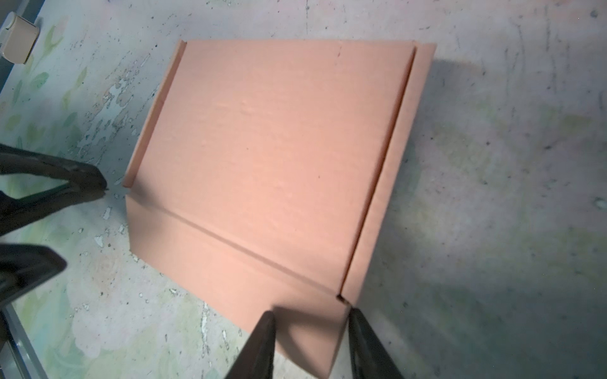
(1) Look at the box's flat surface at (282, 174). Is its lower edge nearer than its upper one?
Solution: yes
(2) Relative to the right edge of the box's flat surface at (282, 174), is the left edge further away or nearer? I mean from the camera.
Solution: further away
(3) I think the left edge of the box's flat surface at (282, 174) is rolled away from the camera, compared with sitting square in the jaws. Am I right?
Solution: yes
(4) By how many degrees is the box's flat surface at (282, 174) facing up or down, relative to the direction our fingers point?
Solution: up by 38 deg
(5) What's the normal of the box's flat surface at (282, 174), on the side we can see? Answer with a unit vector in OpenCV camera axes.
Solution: (-0.37, -0.22, -0.90)
